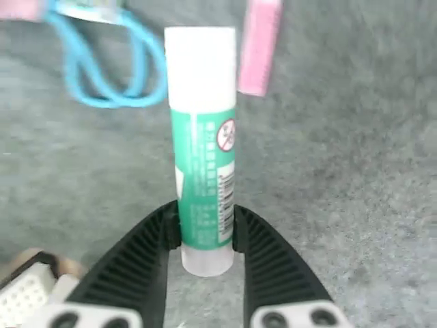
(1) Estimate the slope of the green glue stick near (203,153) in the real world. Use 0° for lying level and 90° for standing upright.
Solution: 4 deg
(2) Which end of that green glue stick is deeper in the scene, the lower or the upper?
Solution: lower
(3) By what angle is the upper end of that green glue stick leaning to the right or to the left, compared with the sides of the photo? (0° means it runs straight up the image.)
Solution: left by 2 deg
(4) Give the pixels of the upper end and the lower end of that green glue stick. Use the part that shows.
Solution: (197,26) and (208,276)
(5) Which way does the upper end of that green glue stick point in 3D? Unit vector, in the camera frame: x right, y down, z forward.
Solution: (-0.02, -0.90, -0.43)
